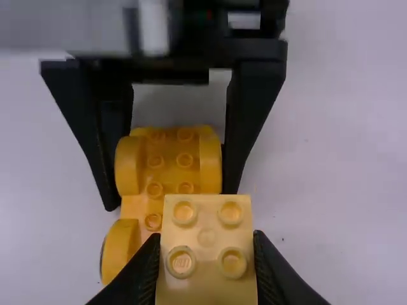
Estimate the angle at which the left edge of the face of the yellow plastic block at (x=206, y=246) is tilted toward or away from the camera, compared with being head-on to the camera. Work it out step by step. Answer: Normal (right, down, forward): [-0.02, -0.45, -0.89]
Result: 0°
